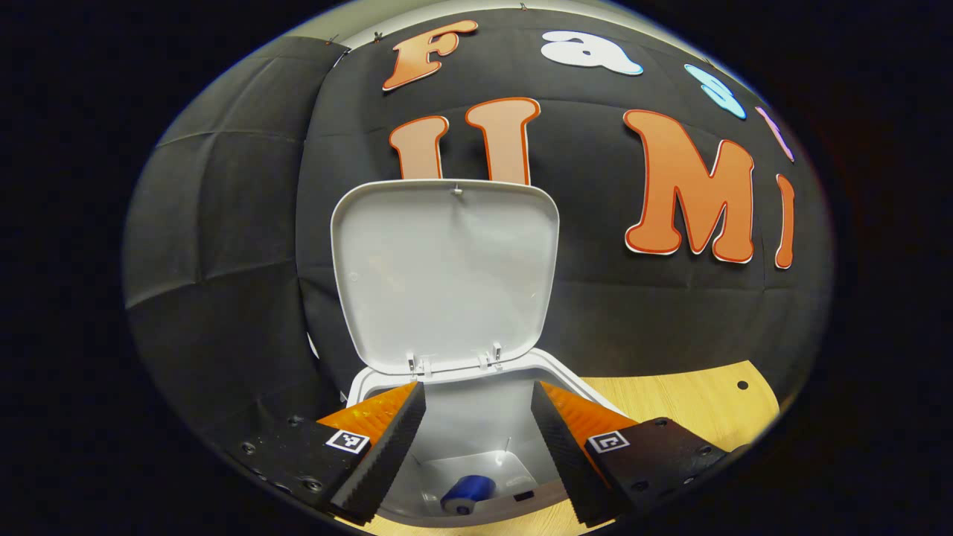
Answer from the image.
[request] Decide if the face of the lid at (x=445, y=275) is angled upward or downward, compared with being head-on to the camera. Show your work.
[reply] Normal (right, down, forward): (0.30, 0.33, -0.90)
Result: down
